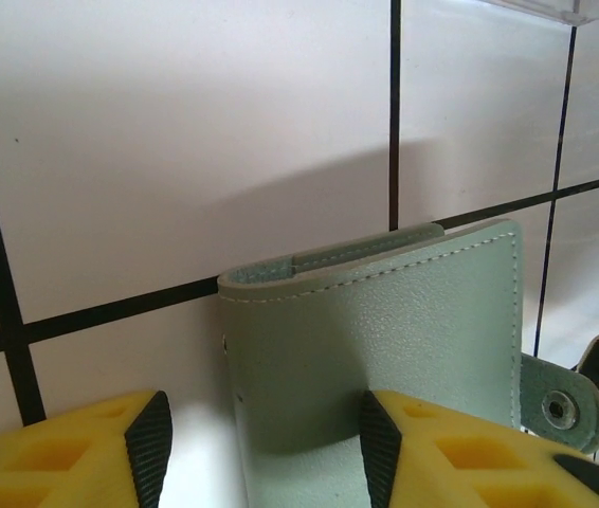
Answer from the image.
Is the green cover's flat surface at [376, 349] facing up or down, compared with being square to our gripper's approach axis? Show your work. Normal (right, down, forward): [0.44, 0.20, -0.87]
Fingers: [-0.08, -0.44, 0.89]
Result: Up.
